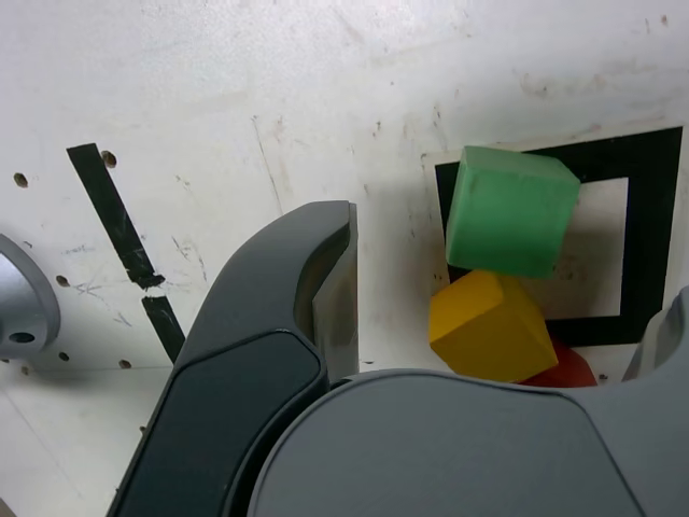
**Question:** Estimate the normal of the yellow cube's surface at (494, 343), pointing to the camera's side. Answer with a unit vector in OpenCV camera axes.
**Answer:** (-0.20, 0.43, -0.88)

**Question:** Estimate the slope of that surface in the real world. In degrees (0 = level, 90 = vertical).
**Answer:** 1 degree

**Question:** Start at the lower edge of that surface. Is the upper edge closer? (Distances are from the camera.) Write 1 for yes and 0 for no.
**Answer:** 1

